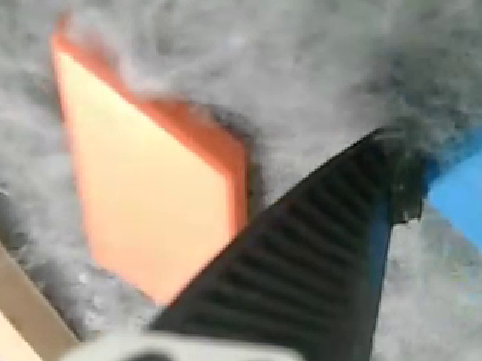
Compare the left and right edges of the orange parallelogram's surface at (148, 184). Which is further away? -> Left
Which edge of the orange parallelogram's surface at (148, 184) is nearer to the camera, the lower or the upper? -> Upper
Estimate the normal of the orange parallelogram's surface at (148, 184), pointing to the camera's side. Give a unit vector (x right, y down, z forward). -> (-0.32, 0.66, -0.68)
